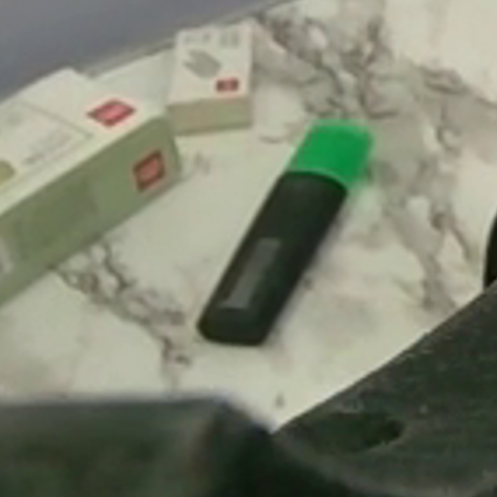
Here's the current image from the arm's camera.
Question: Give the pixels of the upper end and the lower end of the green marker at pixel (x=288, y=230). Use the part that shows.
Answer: (x=351, y=120) and (x=222, y=346)

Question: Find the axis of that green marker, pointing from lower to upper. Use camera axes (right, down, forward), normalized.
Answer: x=0.37, y=-0.67, z=0.64

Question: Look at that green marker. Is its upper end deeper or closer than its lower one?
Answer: deeper

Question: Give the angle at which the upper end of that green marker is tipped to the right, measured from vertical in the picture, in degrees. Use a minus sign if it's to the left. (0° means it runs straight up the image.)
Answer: 30

